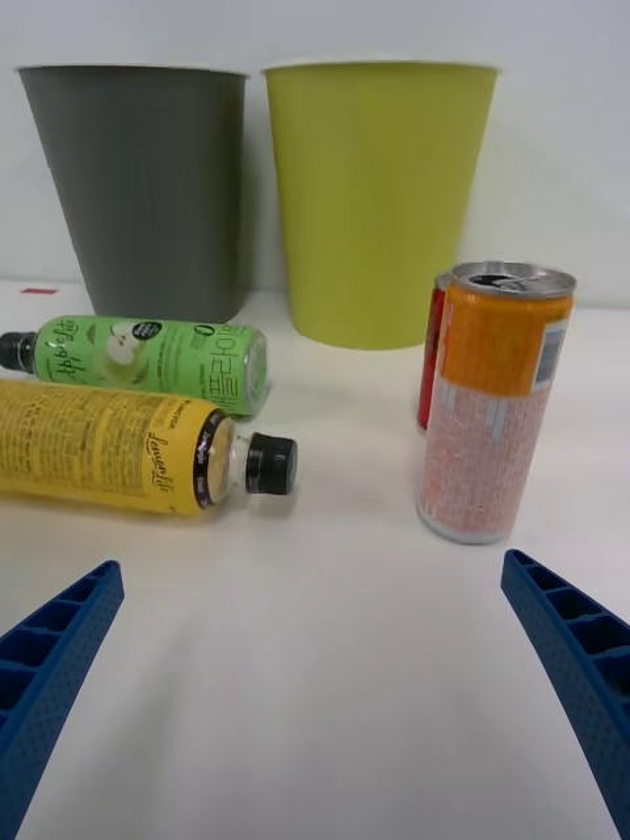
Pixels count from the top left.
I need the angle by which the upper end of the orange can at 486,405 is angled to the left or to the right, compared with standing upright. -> 1° left
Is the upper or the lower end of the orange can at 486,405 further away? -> Lower
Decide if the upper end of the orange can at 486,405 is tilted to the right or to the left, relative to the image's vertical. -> Right
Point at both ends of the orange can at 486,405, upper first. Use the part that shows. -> 512,263 and 461,542
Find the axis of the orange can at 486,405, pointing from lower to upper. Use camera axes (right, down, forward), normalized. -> x=0.00, y=-0.86, z=-0.50
